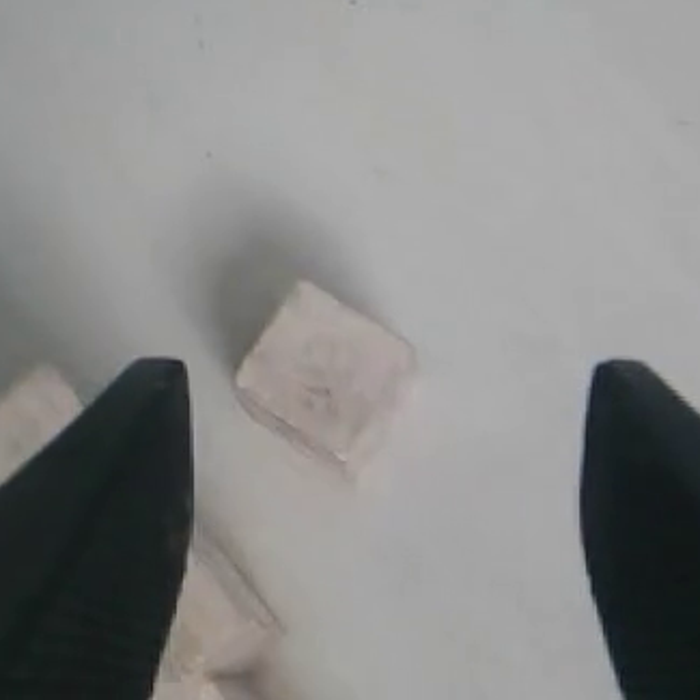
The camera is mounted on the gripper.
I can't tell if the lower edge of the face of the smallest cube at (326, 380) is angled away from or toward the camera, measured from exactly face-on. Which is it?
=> Toward the camera.
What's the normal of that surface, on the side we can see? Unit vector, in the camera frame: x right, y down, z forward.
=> (-0.10, -0.22, -0.97)
